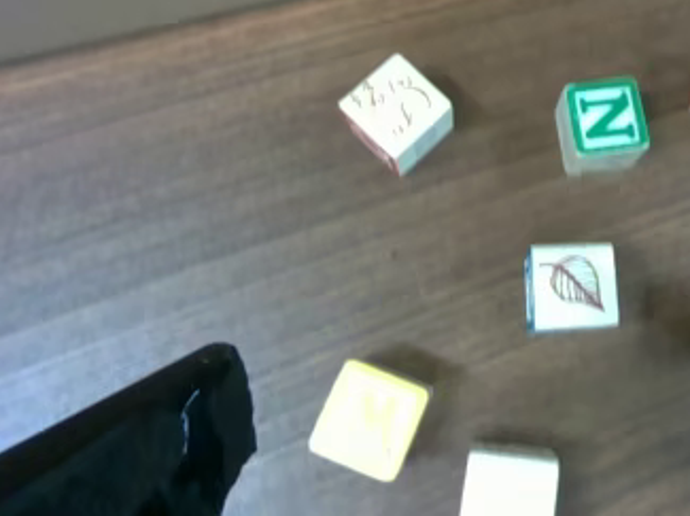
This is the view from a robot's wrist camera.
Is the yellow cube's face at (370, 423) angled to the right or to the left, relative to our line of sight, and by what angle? left by 5 degrees
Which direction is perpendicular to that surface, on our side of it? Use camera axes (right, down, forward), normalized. (-0.13, -0.09, -0.99)
